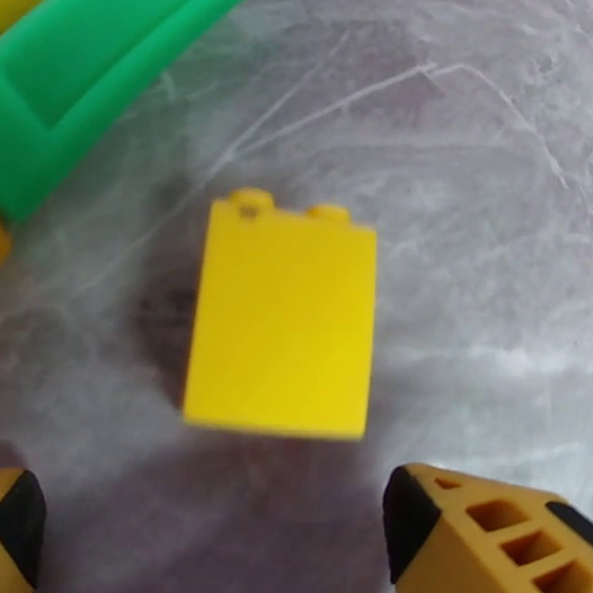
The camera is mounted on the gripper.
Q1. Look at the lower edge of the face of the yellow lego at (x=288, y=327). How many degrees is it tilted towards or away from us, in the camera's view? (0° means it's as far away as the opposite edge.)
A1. 7° towards.

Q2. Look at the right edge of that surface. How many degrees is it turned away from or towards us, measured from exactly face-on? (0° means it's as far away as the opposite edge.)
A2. 13° away.

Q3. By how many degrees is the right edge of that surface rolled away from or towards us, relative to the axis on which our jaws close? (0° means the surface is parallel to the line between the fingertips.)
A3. 4° away.

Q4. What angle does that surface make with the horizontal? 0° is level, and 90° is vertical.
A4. 2°.

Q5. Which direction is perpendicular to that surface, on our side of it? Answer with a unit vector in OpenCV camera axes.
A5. [0.24, -0.18, -0.95]

